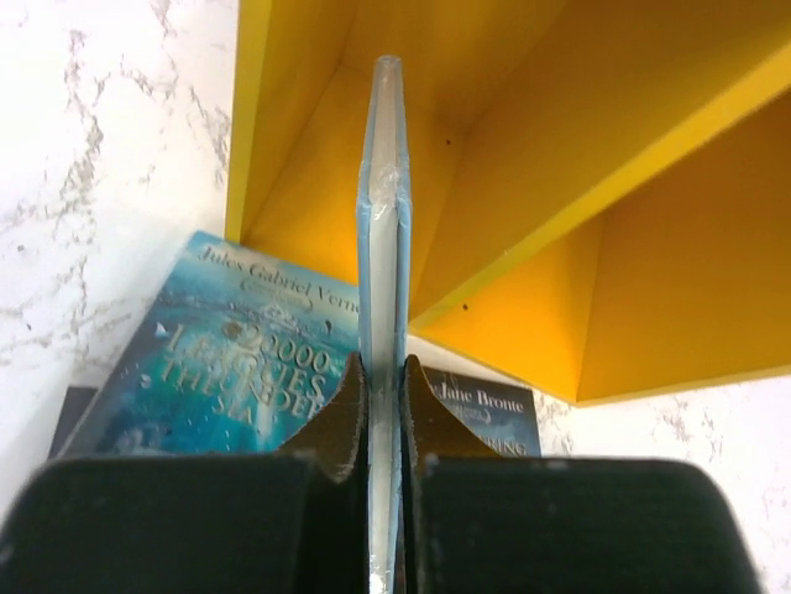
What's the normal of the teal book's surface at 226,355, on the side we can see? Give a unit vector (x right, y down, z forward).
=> [0.29, -0.48, -0.83]
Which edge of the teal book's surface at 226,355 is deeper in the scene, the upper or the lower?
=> The upper edge.
